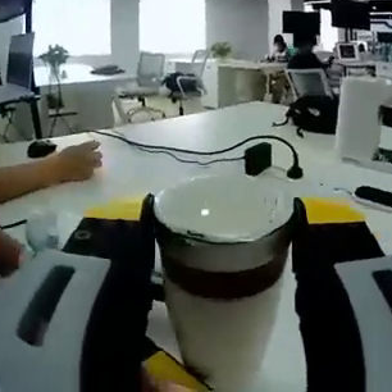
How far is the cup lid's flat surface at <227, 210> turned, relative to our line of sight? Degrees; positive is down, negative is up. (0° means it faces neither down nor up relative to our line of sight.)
-53
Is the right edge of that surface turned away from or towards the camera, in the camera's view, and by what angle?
0 degrees
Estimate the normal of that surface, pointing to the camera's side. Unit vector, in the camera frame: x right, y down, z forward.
(-0.04, -0.83, -0.55)
